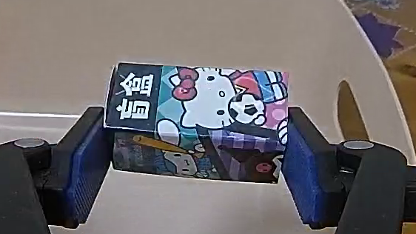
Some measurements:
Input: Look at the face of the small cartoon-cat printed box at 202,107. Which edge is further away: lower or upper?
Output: The upper edge.
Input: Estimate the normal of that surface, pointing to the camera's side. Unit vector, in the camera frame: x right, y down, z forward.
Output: x=0.02, y=-0.58, z=-0.82
